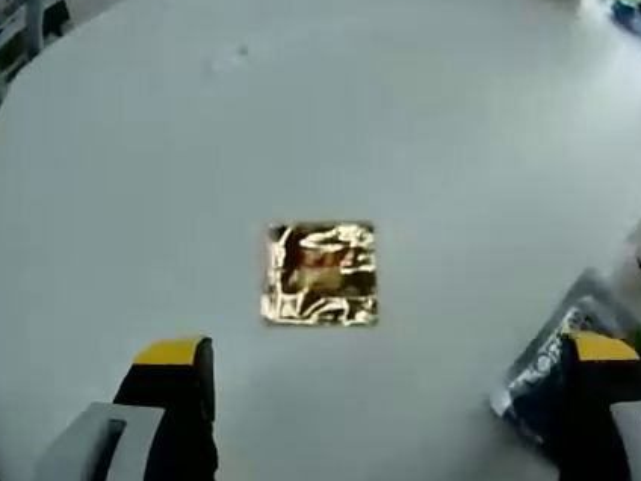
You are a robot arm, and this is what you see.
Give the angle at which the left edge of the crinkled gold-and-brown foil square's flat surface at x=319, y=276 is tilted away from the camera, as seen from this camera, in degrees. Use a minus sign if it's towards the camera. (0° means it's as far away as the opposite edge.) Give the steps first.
Normal (right, down, forward): [-0.06, -0.45, -0.89]
Result: 4

